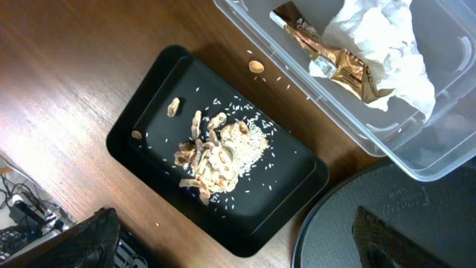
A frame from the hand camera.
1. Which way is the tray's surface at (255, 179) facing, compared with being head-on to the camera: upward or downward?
Down
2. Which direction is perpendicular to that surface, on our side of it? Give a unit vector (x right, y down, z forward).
x=-0.14, y=0.19, z=-0.97
